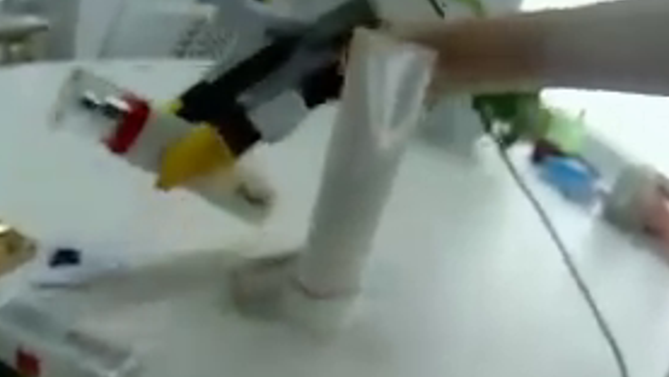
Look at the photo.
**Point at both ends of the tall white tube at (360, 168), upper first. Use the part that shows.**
(395, 37) and (322, 301)

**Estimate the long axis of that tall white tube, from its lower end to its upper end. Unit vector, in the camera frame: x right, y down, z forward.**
x=0.25, y=-0.92, z=-0.30

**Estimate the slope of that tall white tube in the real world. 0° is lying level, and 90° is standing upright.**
87 degrees

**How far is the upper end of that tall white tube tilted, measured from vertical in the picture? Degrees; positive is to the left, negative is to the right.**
-15

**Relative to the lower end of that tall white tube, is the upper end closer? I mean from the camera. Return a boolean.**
True

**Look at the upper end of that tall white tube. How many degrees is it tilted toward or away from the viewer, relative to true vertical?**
2 degrees away

